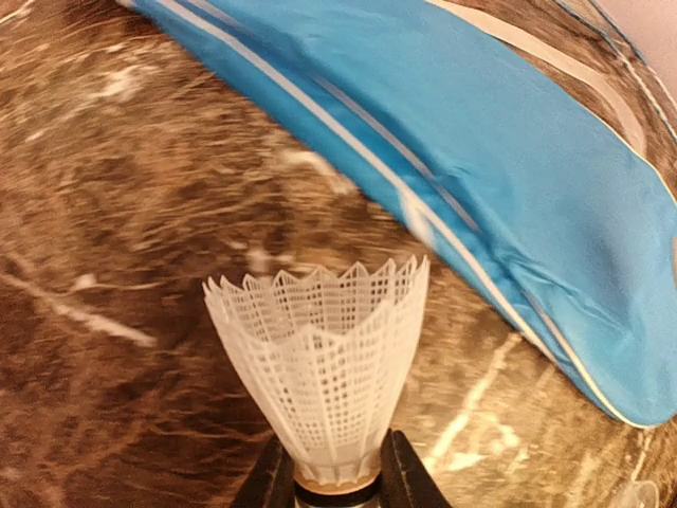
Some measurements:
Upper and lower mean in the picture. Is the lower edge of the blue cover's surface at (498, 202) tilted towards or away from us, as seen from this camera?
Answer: Towards us
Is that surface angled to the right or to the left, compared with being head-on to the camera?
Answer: To the right
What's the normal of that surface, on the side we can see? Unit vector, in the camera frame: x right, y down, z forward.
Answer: (0.30, -0.27, -0.92)
